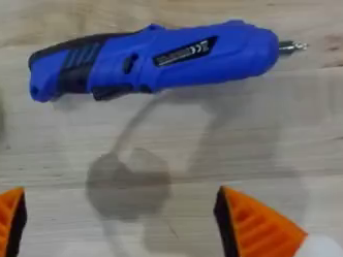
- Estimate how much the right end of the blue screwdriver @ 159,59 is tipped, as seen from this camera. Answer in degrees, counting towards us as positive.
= 6
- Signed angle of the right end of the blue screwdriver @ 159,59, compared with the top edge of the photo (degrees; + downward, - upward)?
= -6
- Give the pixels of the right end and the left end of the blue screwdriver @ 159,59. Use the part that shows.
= 306,44 and 27,73
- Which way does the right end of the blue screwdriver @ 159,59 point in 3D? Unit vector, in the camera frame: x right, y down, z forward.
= x=1.00, y=-0.05, z=-0.07
